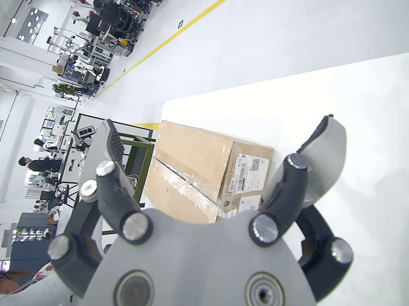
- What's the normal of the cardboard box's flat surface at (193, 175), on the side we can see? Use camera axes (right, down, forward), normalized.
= (-0.75, -0.06, -0.66)
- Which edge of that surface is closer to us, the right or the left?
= right
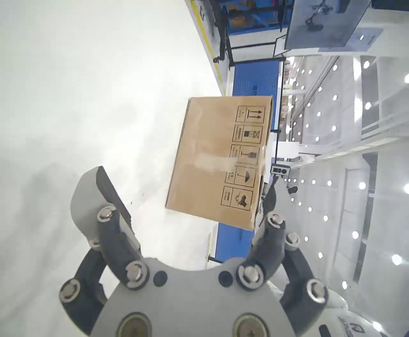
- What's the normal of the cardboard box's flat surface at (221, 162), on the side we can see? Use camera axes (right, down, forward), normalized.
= (-0.25, -0.19, -0.95)
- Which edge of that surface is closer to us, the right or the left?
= right
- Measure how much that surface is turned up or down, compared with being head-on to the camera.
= up by 13 degrees
